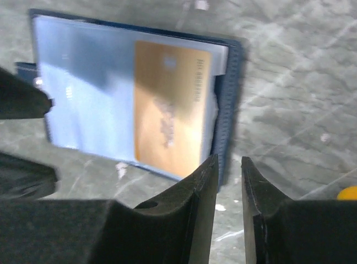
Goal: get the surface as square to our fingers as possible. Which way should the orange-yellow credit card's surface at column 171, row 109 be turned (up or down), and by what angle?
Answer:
turn it down by 33°
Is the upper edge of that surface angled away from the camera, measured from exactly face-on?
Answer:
no
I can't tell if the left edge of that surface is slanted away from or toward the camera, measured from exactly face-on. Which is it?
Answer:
away
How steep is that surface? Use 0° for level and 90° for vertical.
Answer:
3°
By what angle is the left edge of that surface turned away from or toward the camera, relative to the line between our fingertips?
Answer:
away by 16°
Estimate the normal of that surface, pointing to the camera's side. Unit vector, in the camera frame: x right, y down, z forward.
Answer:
[-0.50, 0.29, -0.82]
